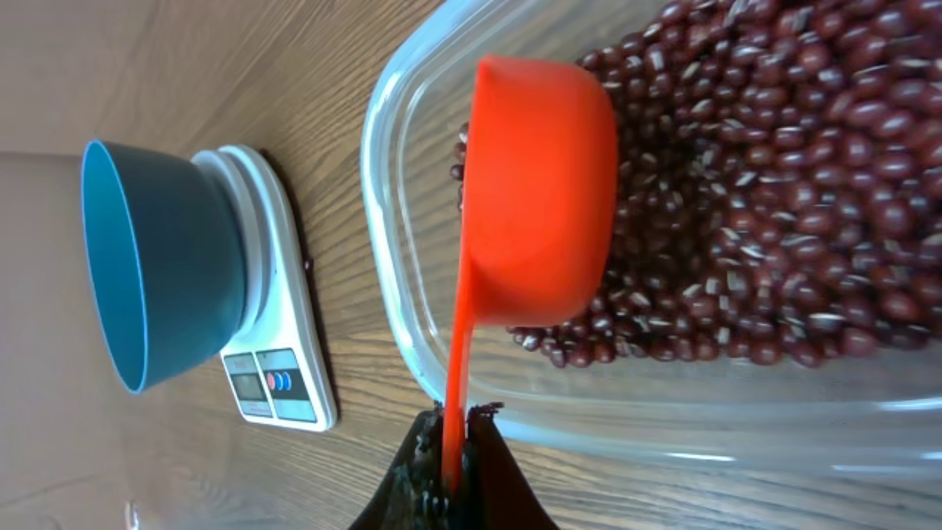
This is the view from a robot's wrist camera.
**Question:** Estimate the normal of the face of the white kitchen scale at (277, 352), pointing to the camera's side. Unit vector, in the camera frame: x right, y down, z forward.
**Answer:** (-0.65, 0.21, -0.73)

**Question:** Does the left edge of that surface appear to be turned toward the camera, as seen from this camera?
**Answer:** no

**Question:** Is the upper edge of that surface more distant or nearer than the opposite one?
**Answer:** nearer

